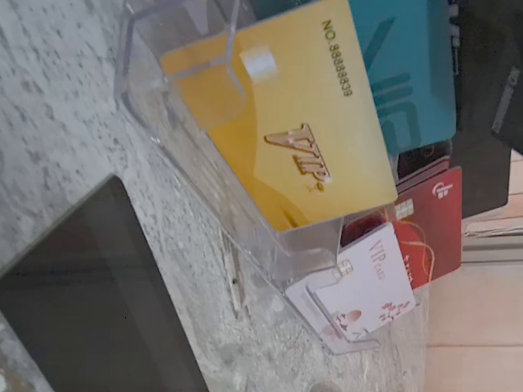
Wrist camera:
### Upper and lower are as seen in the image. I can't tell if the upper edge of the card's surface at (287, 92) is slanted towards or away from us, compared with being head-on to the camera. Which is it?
towards us

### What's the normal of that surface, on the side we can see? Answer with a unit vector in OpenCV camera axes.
[0.00, 0.69, -0.72]

